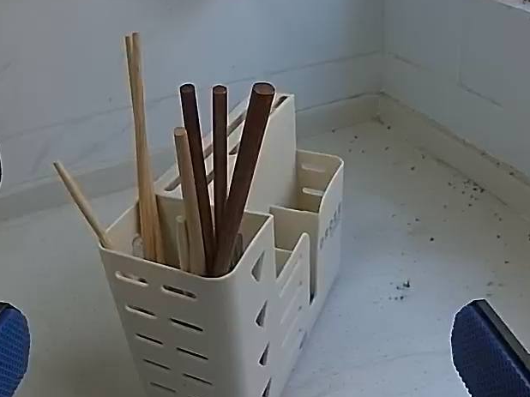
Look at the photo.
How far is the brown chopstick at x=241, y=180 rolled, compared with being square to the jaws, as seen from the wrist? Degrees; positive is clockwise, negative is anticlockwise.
11
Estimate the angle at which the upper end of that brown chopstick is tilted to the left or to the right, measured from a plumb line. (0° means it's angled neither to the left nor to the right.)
Right by 14°
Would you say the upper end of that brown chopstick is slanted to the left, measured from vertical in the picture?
No
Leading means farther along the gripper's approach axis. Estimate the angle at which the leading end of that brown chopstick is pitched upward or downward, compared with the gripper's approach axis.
Down by 62°
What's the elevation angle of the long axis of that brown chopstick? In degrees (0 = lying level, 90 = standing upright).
70°
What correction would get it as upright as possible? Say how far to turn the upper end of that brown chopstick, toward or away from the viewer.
Turn it away from the viewer by 14°
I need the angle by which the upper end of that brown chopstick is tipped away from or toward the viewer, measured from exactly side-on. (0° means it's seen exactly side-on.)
Toward by 46°
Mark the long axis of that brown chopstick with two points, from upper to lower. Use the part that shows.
x=266, y=83 and x=216, y=277
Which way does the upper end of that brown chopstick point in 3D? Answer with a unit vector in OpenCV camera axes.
x=0.21, y=-0.67, z=-0.71
